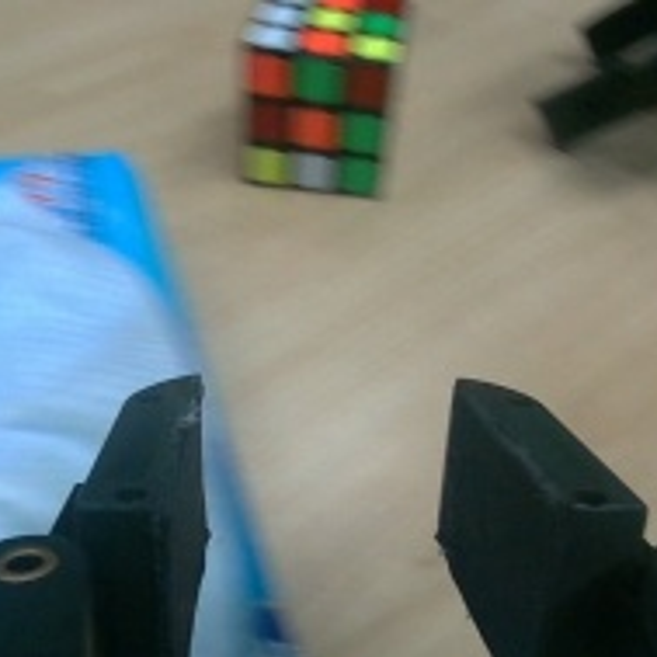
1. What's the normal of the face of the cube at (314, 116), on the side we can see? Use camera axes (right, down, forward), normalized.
x=-0.09, y=0.64, z=-0.76
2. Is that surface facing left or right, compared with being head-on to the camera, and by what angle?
7 deg left
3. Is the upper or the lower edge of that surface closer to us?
The upper edge
